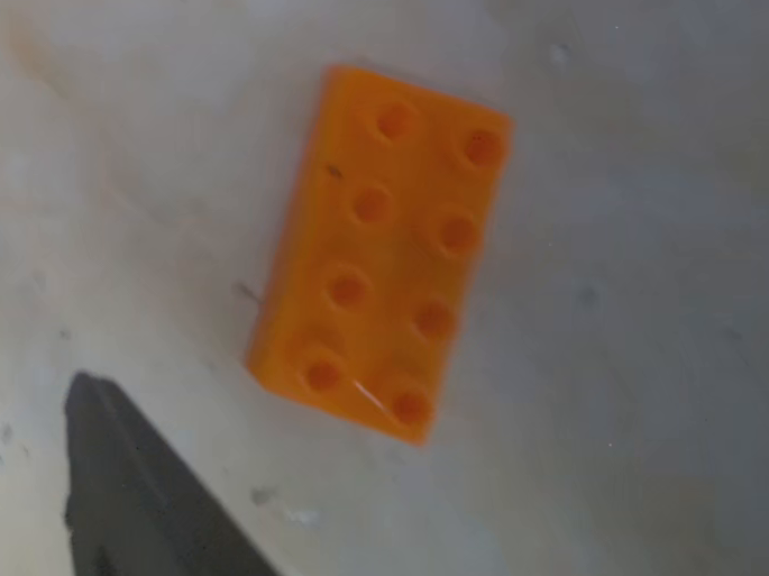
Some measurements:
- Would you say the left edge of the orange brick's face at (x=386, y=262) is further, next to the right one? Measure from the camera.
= no
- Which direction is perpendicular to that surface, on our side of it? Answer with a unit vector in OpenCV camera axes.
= x=0.41, y=0.21, z=-0.89
